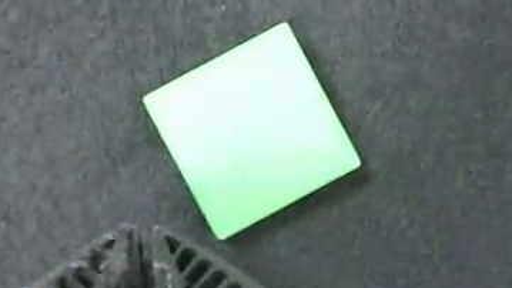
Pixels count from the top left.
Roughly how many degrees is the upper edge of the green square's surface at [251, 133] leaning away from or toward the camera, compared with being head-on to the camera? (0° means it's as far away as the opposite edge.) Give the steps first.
Normal (right, down, forward): [0.12, -0.04, -0.99]
Result: 3° away.
